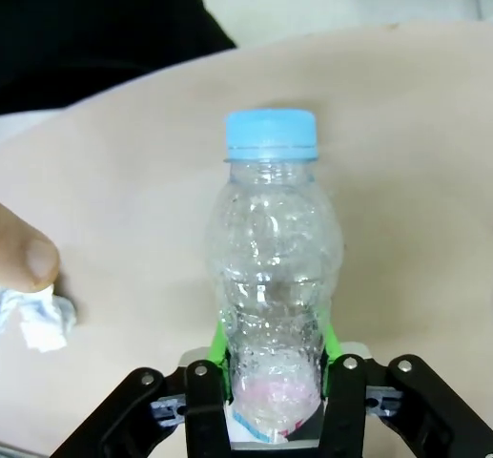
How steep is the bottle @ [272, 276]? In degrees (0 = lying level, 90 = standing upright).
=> 7°
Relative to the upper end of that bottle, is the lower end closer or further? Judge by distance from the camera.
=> further
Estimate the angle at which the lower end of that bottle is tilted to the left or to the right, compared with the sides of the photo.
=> 2° to the right
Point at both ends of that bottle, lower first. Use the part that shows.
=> [278, 442] and [263, 109]
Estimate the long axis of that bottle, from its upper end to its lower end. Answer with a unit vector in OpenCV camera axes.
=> (0.05, 0.99, 0.11)
